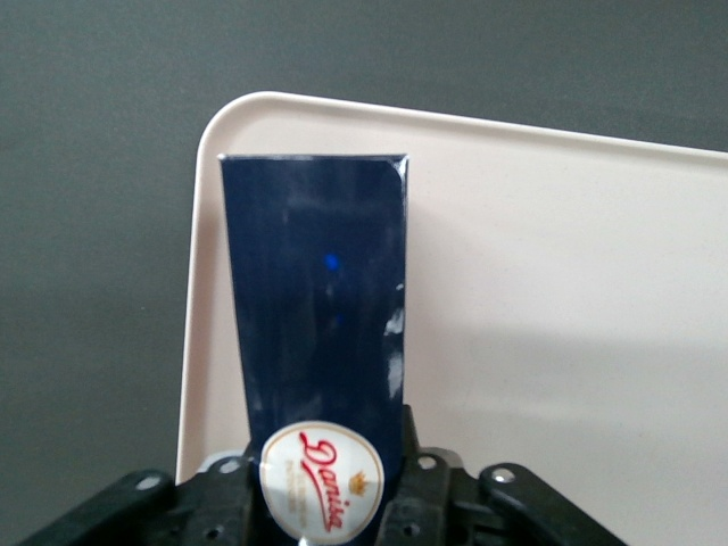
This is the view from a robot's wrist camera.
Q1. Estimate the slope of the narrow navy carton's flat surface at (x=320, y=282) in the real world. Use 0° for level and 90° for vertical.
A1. 11°

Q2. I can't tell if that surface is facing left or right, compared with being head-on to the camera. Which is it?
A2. left

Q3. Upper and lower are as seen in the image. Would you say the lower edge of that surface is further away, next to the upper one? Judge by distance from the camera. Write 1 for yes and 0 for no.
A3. 1

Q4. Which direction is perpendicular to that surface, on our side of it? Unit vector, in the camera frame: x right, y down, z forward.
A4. [-0.09, 0.24, -0.97]

